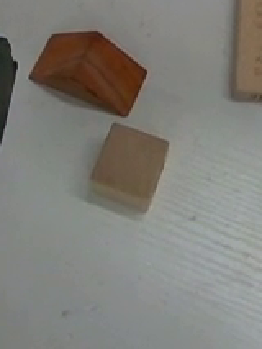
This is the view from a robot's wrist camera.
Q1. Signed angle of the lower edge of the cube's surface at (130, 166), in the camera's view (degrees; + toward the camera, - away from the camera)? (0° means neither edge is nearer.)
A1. 13

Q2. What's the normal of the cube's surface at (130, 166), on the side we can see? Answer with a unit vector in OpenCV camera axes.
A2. x=-0.02, y=-0.21, z=-0.98

